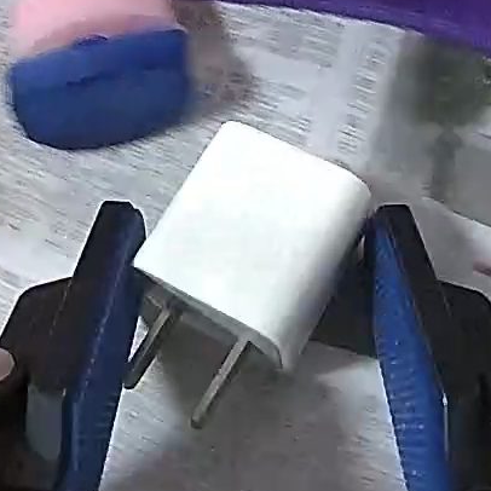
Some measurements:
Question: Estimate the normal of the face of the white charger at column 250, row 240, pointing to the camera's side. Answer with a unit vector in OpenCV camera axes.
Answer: x=-0.07, y=-0.34, z=-0.94

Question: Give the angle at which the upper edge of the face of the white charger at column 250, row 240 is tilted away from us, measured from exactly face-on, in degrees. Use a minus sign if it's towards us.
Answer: 21

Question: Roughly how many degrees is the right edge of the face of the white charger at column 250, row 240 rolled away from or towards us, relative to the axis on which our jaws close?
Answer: 3 deg towards us.

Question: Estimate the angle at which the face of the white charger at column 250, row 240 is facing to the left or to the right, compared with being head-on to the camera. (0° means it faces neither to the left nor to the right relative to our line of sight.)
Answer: 4 deg to the left.

